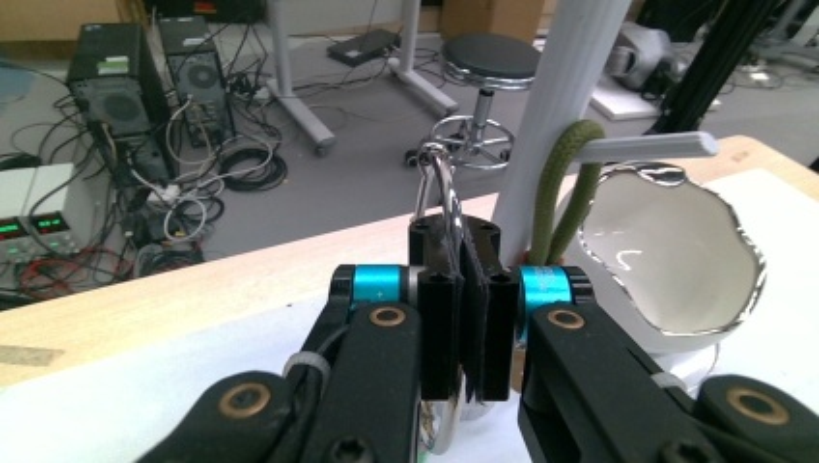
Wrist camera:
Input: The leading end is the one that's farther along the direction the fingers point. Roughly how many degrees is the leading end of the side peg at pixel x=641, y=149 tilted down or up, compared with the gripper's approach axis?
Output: Down by 11°
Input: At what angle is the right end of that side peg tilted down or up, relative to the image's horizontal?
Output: Up by 4°
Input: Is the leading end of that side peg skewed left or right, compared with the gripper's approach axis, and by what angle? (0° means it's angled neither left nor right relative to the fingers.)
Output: Left by 29°
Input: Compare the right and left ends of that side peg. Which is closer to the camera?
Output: Right
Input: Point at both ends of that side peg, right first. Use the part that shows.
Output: x=717, y=143 and x=574, y=153
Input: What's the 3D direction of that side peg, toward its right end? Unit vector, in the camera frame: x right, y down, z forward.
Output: [0.47, 0.10, -0.87]
